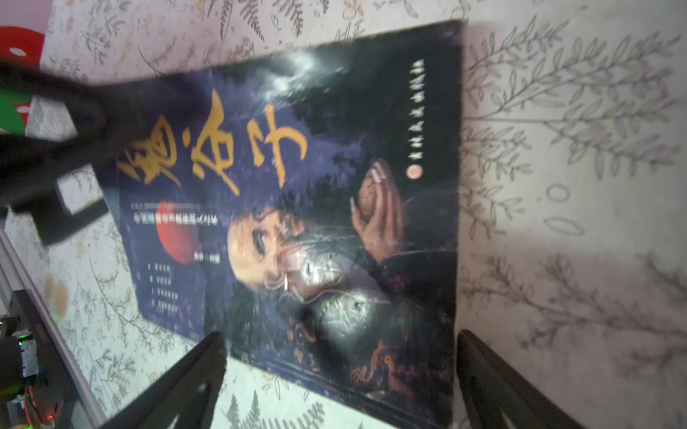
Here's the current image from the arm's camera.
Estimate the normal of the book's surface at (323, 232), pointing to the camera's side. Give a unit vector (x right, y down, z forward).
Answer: (-0.36, 0.08, -0.93)
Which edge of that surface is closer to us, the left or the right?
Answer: right
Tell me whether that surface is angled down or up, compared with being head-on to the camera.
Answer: down
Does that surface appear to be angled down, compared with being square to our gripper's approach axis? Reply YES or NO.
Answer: NO
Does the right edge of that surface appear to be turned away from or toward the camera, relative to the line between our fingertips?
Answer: toward
